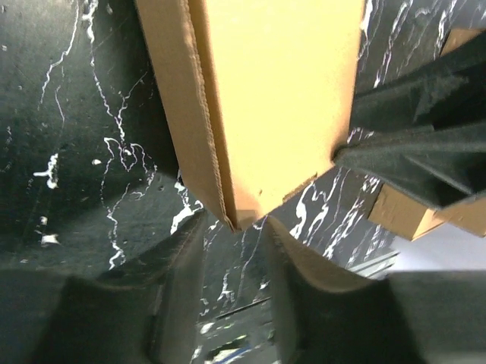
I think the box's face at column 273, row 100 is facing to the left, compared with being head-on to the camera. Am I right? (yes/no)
no
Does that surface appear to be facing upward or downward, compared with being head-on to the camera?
downward
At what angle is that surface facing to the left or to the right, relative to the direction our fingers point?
43 degrees to the right
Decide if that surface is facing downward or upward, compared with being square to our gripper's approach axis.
upward
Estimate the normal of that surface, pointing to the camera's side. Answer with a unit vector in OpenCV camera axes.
[0.66, 0.39, -0.64]
